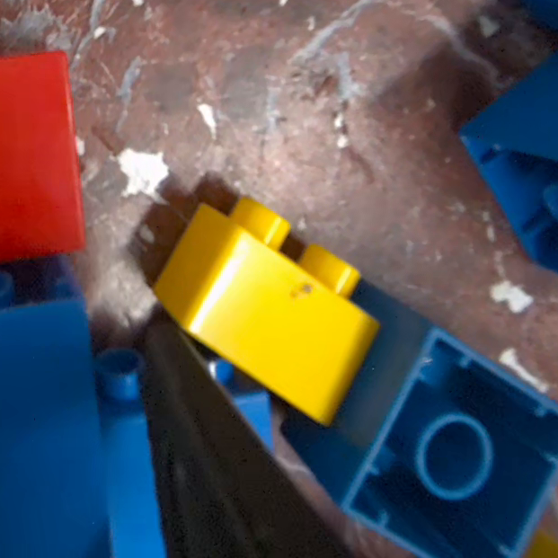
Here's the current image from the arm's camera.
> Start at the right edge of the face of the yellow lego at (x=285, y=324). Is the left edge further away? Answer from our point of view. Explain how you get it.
Normal (right, down, forward): x=0.47, y=0.34, z=-0.81
Result: No.
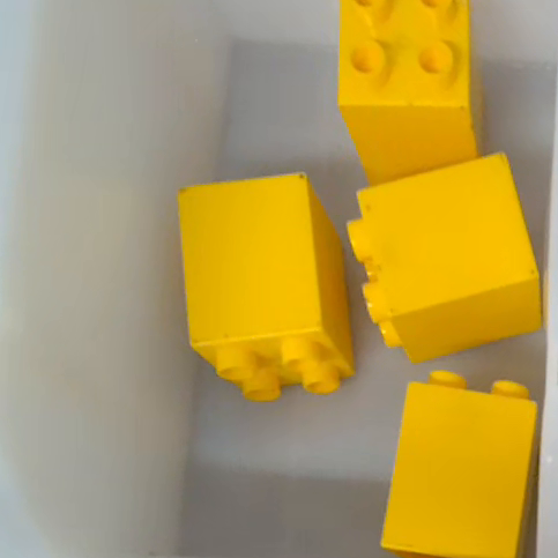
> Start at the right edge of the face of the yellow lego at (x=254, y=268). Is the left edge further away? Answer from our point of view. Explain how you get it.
Normal (right, down, forward): x=-0.35, y=-0.41, z=-0.84
Result: Yes.
